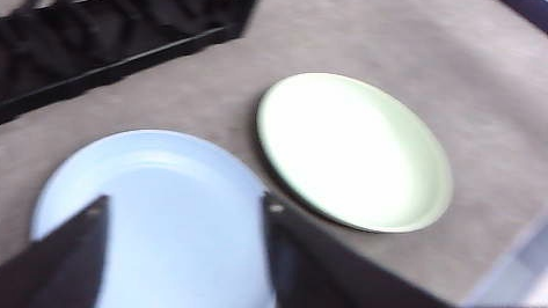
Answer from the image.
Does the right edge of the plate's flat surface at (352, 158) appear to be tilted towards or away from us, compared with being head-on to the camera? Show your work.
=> Normal (right, down, forward): x=0.36, y=-0.59, z=-0.72
Result: away
